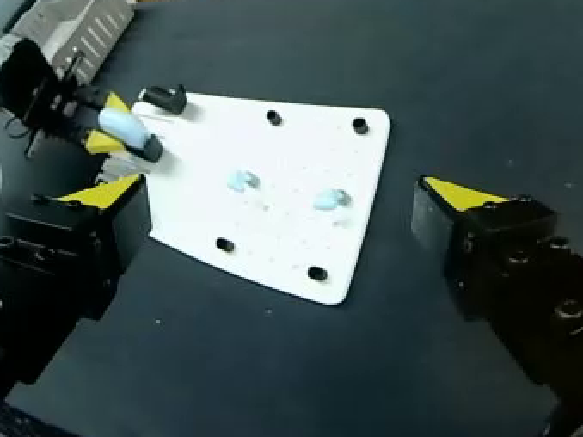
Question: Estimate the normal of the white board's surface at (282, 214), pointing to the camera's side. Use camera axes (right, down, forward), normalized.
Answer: x=-0.36, y=-0.25, z=-0.90

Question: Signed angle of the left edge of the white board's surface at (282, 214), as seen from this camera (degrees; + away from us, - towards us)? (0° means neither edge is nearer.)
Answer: 23

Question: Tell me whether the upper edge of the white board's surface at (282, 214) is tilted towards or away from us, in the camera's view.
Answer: away from us

